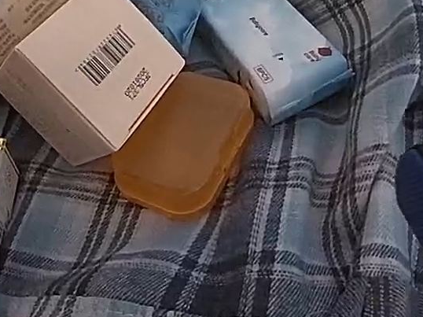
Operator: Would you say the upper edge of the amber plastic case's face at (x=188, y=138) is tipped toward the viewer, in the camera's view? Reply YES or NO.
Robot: NO
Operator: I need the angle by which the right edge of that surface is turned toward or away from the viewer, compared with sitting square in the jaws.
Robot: 7° toward the viewer
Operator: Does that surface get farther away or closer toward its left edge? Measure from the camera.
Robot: Farther away
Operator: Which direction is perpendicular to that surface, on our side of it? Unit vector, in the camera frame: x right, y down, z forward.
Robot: [-0.08, -0.56, -0.83]
